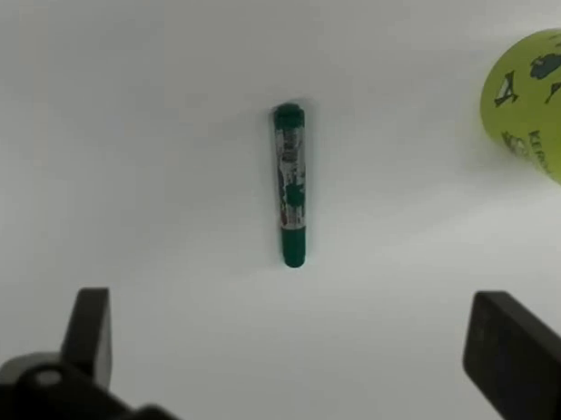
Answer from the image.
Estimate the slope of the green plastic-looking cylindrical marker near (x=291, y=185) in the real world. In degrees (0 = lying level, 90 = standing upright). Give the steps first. Ends: upper (x=288, y=102); lower (x=294, y=267)
Axis, lower to upper (right, down, forward): (-0.04, -0.88, -0.47)
Up: (0.21, 0.42, -0.88)
Result: 2 degrees
